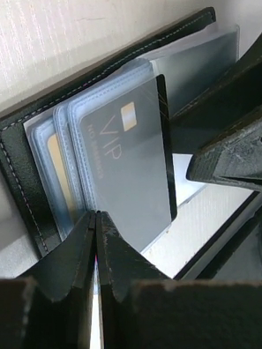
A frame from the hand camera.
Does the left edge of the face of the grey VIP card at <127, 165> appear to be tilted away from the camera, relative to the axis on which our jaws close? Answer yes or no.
no
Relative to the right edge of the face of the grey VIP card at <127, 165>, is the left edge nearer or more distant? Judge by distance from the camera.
nearer
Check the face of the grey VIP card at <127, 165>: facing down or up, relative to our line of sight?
down
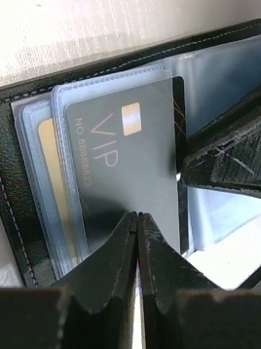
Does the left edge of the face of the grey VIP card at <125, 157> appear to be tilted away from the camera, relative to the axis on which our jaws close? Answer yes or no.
no
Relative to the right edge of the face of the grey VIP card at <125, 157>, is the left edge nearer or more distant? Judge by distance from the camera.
nearer
